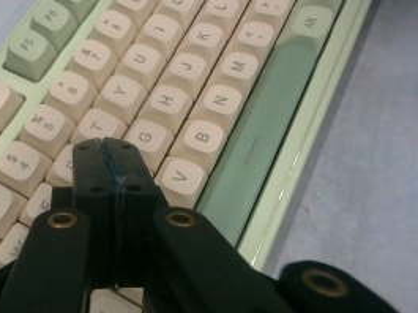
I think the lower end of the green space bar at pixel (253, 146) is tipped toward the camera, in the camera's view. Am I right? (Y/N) Y
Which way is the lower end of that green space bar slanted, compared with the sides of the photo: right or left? Left.
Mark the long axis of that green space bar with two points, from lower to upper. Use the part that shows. (212, 235) and (300, 43)
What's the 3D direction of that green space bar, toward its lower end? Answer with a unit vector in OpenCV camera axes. [-0.36, 0.78, -0.50]
